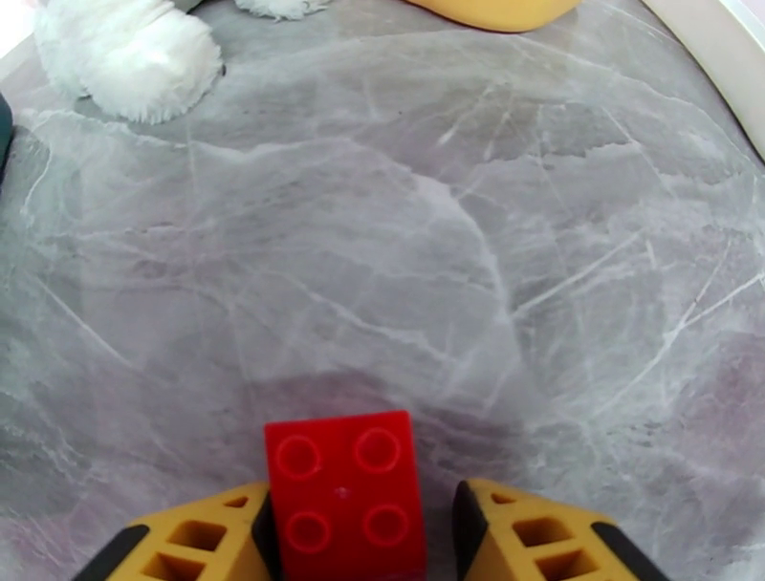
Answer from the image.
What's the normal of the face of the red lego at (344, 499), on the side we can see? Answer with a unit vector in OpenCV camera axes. x=0.01, y=-0.32, z=-0.95
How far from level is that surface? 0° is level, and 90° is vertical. 2 deg
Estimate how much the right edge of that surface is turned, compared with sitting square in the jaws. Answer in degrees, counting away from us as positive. -2
